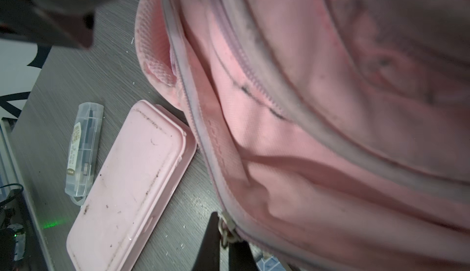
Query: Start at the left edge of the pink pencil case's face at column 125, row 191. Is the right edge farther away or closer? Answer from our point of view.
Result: Closer
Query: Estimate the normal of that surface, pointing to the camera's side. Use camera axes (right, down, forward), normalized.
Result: x=-0.29, y=-0.09, z=-0.95
